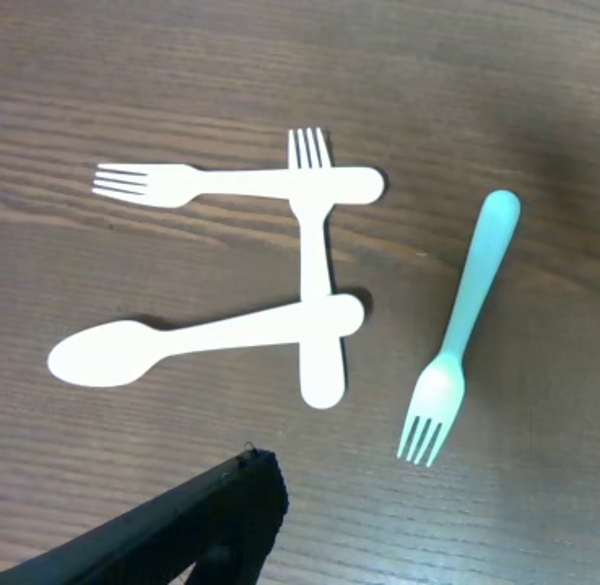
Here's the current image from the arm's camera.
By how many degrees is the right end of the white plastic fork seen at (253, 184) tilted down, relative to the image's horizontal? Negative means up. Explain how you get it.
Ends: right (384, 184); left (92, 184)
Result: 0
